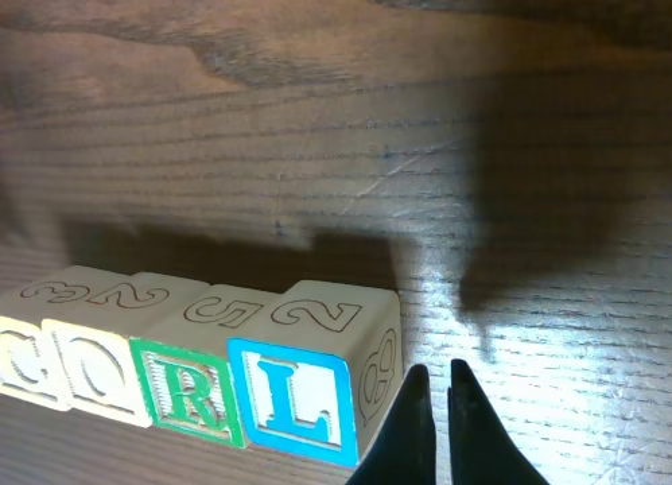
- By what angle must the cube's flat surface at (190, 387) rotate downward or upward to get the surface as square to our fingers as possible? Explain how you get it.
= Normal (right, down, forward): (-0.46, 0.32, -0.82)
Fingers: (0.19, -0.42, 0.89)
Result: Turn it down by 5°.
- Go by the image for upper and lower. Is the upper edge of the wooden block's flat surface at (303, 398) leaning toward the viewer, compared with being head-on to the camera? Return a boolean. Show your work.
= Normal (right, down, forward): (-0.43, 0.31, -0.85)
Result: True
